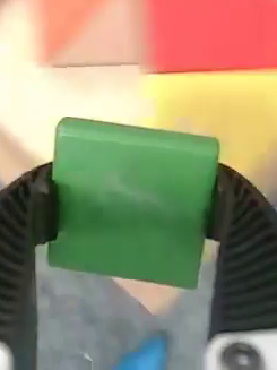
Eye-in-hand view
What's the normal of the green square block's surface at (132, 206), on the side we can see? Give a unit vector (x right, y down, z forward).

x=-0.10, y=0.36, z=-0.93

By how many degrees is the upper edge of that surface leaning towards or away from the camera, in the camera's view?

24° towards the camera

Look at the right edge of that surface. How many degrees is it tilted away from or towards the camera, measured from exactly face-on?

7° towards the camera

